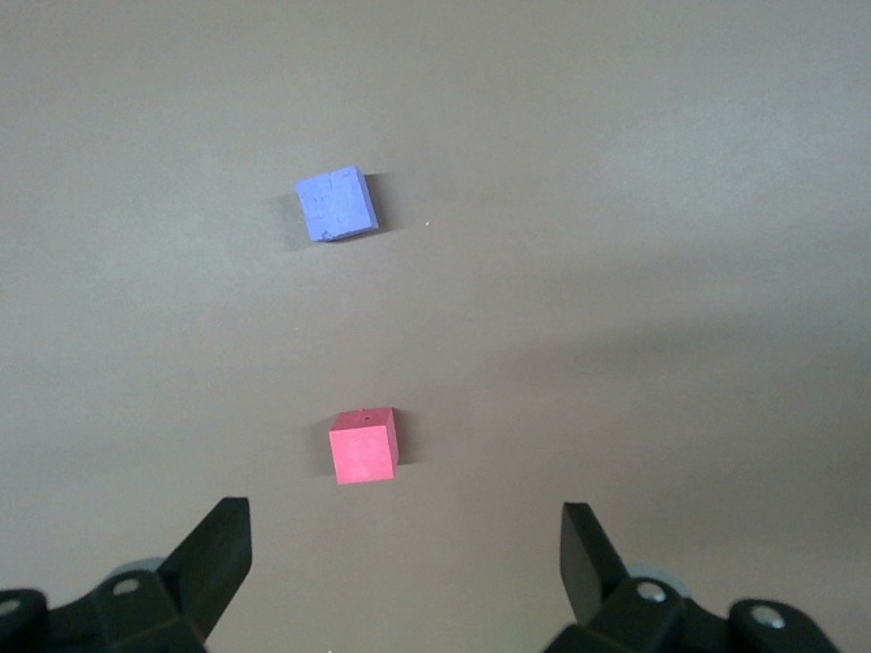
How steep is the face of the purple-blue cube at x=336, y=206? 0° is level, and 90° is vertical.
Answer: 0 deg
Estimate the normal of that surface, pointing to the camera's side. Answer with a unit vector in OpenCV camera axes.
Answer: (-0.01, 0.15, -0.99)
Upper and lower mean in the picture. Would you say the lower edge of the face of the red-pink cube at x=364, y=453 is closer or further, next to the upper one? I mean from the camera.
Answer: further
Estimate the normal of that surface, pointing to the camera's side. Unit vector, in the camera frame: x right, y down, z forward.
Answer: (-0.03, 0.15, -0.99)
